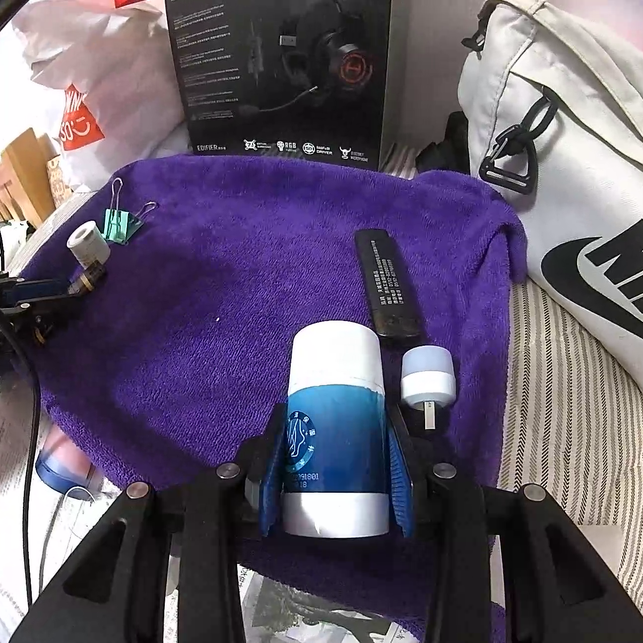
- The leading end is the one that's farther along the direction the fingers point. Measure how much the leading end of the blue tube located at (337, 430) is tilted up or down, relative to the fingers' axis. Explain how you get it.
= Ends: upper (335, 320); lower (339, 538)
Axis, lower to upper (right, down, forward): x=0.01, y=-0.80, z=0.60
Fingers: x=0.05, y=-0.21, z=0.98
Result: 41° up
